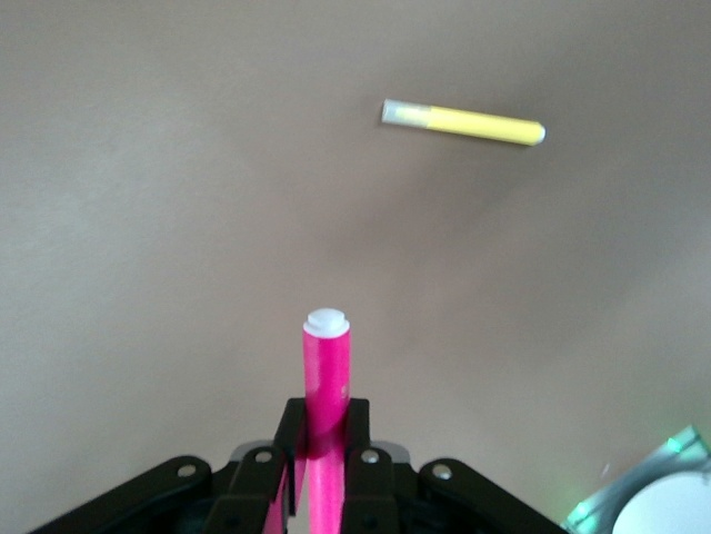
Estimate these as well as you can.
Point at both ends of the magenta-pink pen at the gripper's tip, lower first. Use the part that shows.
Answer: [325, 533] and [328, 308]
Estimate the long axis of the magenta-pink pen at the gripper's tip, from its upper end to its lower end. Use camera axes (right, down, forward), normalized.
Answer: x=-0.03, y=0.95, z=0.30
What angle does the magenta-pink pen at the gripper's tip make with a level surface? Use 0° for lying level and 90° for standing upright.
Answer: 1 degree
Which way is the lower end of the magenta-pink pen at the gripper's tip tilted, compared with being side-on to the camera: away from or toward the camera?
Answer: away
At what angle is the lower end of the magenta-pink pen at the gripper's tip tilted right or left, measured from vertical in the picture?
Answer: left by 1 degree
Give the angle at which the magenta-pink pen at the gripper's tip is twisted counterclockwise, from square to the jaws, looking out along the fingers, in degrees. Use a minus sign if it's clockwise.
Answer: -3
